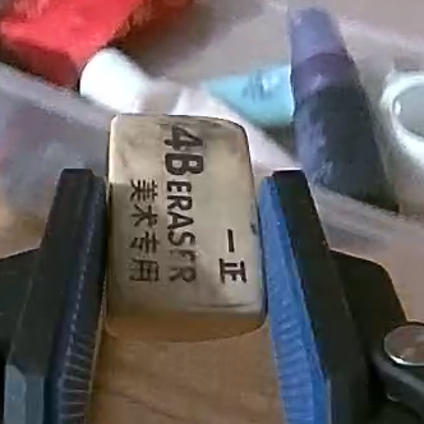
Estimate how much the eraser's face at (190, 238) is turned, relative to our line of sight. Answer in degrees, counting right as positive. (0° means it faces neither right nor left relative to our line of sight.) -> 3
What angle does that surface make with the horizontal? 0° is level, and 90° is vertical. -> 16 degrees
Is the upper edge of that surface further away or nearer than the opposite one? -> Further away
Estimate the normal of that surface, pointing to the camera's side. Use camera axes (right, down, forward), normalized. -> (0.07, -0.38, -0.92)
